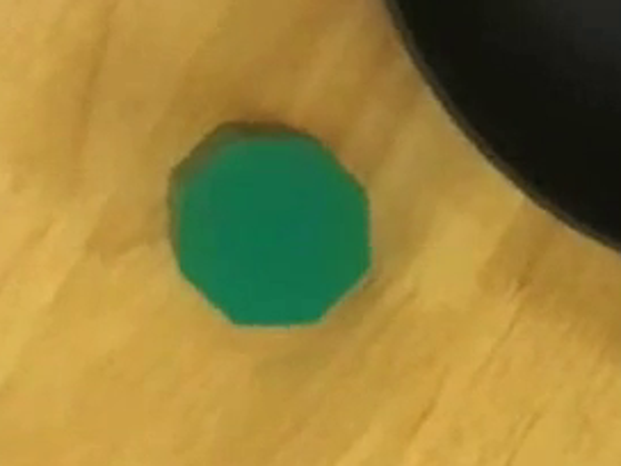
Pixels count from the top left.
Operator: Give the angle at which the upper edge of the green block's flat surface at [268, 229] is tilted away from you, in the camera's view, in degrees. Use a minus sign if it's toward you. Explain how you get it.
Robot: Normal (right, down, forward): [0.10, 0.09, -0.99]
Result: -5
